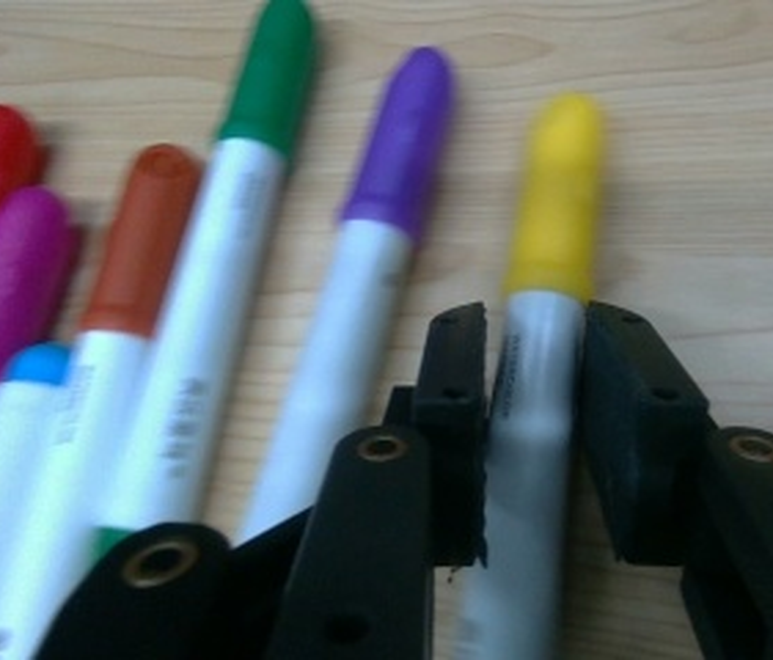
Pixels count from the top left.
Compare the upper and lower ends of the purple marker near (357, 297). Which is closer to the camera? lower
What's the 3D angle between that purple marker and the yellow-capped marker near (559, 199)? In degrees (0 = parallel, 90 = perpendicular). 6 degrees
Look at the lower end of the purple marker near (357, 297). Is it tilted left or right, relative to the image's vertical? left
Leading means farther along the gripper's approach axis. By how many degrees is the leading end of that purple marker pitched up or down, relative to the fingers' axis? up by 56 degrees
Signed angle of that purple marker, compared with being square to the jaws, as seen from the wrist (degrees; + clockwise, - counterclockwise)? 17
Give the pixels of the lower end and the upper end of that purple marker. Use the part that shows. (275, 545) and (439, 51)
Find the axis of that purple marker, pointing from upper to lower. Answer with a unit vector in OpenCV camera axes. (-0.29, 0.93, -0.23)
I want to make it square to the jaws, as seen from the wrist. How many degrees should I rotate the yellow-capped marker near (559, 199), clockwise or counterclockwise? turn it counterclockwise by 12 degrees
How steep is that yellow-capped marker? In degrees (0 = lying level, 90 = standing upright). 0 degrees
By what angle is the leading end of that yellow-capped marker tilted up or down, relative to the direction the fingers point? up by 52 degrees
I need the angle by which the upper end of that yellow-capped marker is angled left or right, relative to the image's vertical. right by 8 degrees
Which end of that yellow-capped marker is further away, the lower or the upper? upper
